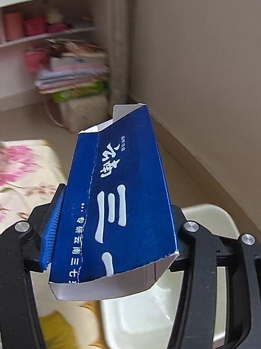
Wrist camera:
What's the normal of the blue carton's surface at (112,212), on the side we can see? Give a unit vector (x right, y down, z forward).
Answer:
[-0.33, -0.65, -0.69]
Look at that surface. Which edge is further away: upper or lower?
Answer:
upper
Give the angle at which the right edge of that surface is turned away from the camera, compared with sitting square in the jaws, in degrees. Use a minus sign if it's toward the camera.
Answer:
-23
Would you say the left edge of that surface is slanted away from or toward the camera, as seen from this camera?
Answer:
away
